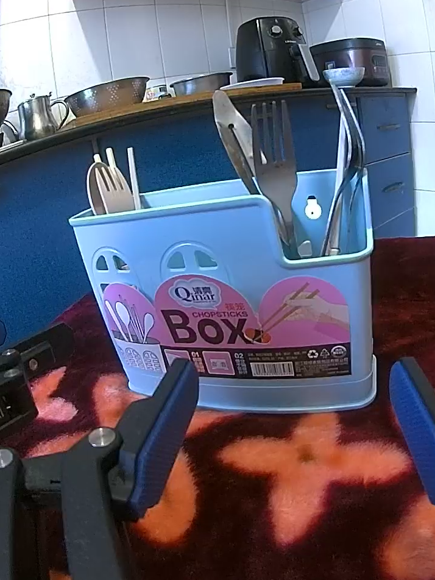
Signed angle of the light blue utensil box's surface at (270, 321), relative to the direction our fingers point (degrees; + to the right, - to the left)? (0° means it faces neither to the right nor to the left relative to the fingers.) -6
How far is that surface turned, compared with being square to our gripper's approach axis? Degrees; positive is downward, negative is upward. 9
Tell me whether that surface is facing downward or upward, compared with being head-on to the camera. down
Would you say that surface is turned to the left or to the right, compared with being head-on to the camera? left
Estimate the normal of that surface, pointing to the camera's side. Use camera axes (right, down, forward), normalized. x=-0.28, y=0.45, z=-0.85
